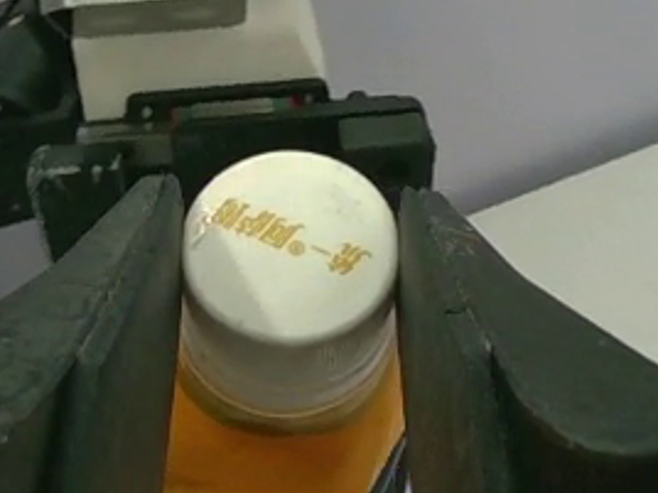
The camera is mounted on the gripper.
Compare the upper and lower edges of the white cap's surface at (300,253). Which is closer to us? the lower edge
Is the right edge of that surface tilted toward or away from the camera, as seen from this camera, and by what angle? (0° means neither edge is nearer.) 0 deg
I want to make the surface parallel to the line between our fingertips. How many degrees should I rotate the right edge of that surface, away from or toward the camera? turn it 1 deg toward the camera
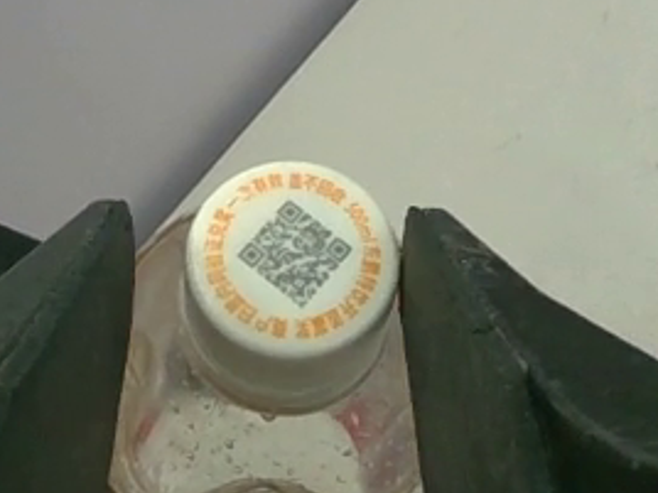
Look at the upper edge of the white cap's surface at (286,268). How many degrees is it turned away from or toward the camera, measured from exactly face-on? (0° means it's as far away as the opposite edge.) 16 deg away from the camera
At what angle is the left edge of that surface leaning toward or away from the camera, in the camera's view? 0 deg
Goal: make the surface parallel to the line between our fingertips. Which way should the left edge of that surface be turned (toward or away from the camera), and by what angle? turn it 1 deg toward the camera
